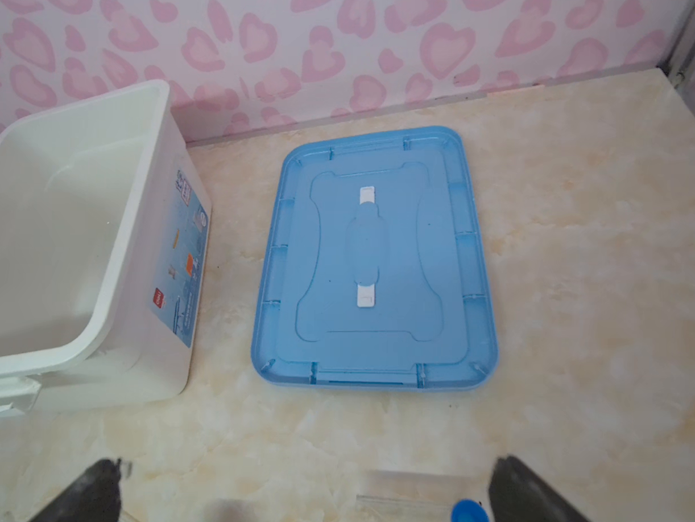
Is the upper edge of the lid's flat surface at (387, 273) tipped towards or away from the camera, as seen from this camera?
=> away from the camera
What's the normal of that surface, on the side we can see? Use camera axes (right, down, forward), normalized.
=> (-0.15, -0.54, -0.82)
